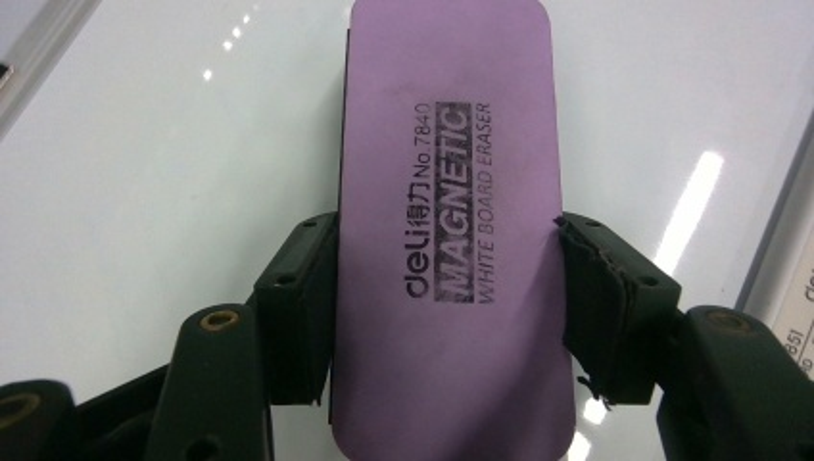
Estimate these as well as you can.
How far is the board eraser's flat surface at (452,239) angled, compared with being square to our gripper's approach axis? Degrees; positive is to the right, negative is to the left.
2

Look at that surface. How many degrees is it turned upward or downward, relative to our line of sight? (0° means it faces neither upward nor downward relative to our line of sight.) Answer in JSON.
{"direction": "up", "degrees": 10}

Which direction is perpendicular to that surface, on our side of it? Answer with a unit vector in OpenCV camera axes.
(0.04, -0.20, -0.98)

